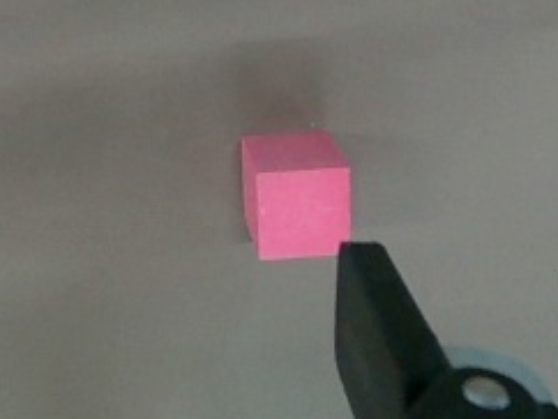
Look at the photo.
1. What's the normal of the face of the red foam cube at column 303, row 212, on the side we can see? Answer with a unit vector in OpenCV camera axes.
x=0.17, y=0.44, z=-0.88
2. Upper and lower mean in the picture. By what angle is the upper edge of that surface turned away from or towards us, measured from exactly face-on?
Towards by 27 deg.
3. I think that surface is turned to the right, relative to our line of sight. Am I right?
Yep.
